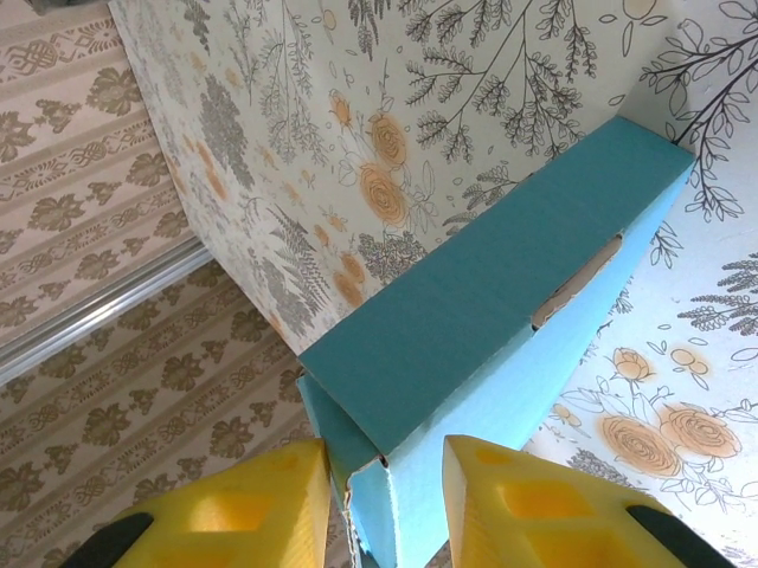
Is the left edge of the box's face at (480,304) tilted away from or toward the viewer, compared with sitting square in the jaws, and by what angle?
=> 1° toward the viewer
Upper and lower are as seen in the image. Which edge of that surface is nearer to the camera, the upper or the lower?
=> The lower edge
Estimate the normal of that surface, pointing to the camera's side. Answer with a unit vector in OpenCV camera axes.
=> x=-0.01, y=-0.59, z=-0.81
